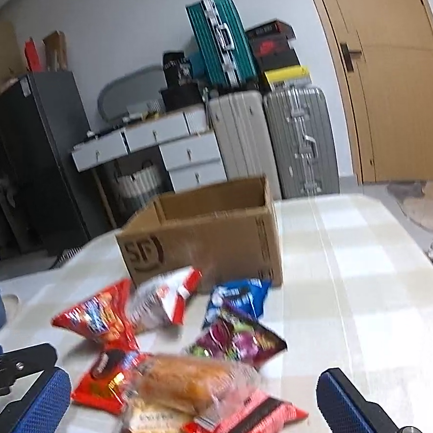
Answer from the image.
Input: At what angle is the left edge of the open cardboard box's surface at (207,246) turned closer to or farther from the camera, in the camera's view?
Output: farther from the camera by 13 degrees
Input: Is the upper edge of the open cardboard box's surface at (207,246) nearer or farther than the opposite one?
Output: nearer
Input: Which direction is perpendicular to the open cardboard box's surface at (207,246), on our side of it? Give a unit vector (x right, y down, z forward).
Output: [-0.18, 0.33, -0.93]
